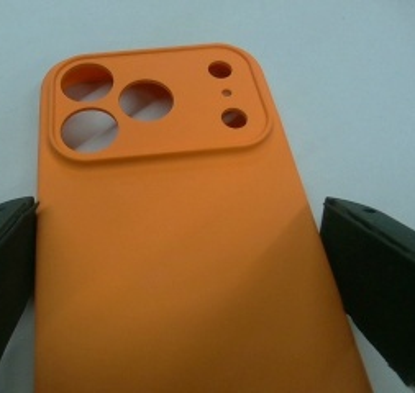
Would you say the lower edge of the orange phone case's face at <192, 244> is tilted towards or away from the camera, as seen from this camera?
Towards

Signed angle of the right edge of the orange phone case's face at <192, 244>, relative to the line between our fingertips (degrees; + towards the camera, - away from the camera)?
0

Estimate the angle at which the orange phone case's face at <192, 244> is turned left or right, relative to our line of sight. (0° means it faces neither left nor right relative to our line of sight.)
8° right

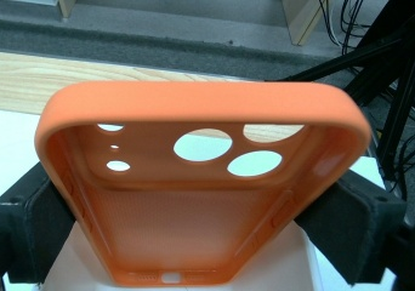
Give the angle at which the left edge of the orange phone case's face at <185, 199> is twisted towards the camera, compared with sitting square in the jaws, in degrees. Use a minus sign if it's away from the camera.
0

